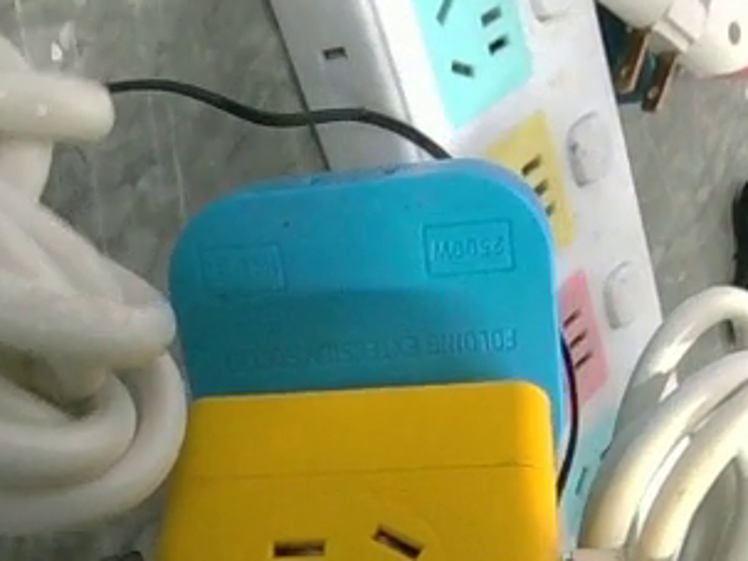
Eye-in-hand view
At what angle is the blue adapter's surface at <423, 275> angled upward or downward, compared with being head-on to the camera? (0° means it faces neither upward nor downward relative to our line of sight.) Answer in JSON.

{"direction": "up", "degrees": 4}

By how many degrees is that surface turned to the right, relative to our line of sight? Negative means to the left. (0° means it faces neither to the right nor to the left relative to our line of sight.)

-5

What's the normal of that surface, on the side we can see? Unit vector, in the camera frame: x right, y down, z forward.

(-0.13, -0.07, -0.99)

